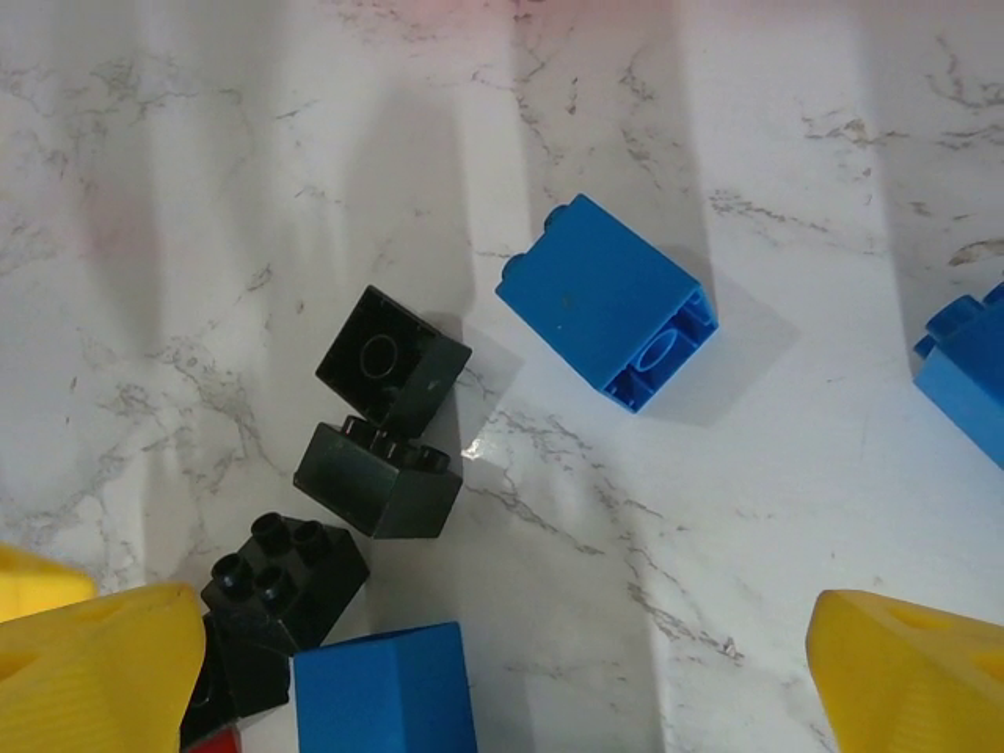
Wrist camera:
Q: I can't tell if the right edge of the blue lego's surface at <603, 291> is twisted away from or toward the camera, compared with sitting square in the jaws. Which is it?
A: Toward.
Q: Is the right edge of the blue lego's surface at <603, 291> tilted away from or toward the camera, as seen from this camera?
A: Toward.
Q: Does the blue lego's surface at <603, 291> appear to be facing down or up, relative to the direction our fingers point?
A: Up.
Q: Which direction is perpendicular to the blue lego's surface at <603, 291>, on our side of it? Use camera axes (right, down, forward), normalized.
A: (-0.43, -0.22, -0.87)
